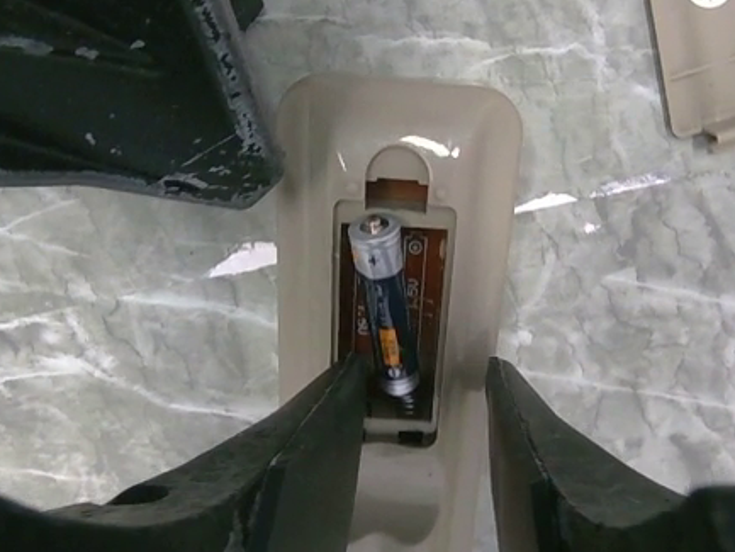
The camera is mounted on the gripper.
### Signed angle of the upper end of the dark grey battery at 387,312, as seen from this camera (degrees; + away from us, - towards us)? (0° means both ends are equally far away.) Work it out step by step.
Ends: upper 371,214; lower 402,409
Axis, lower to upper (right, down, forward): [-0.15, -0.88, -0.44]
Result: -30

